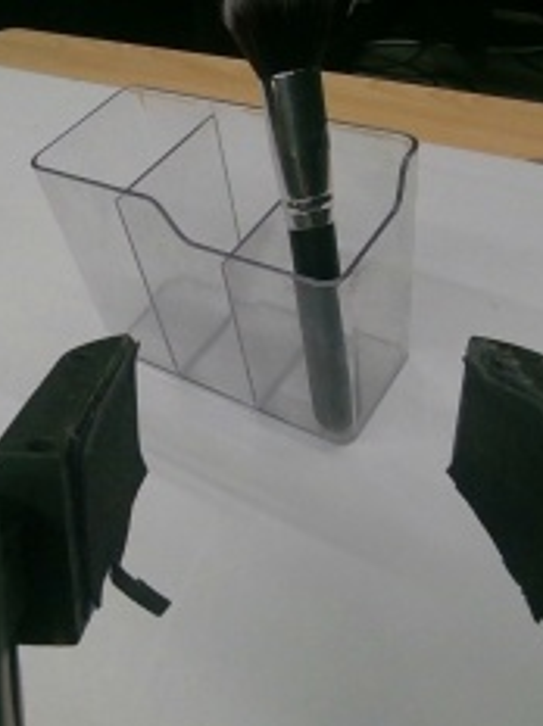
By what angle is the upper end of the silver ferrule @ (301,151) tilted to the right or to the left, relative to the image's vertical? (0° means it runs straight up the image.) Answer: 7 degrees left
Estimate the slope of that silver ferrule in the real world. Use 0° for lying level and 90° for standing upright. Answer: 63 degrees
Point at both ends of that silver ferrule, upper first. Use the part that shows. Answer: (292,71) and (310,226)
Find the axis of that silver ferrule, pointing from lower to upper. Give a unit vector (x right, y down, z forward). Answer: [-0.14, -0.92, -0.37]
